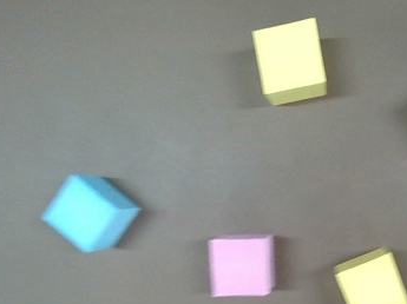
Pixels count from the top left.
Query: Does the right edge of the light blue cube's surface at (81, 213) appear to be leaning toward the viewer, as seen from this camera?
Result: Yes.
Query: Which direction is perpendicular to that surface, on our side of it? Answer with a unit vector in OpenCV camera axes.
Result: (-0.25, -0.07, -0.97)
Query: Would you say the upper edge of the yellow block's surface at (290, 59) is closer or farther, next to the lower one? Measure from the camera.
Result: Farther.
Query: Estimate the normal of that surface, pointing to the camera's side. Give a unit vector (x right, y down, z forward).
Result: (-0.25, -0.07, -0.97)
